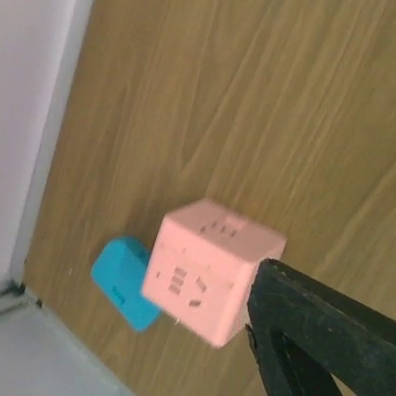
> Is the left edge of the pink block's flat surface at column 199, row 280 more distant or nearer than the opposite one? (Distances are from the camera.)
more distant
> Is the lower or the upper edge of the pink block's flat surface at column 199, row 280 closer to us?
upper
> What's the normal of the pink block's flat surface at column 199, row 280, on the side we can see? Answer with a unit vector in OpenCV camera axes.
(-0.45, 0.18, -0.87)
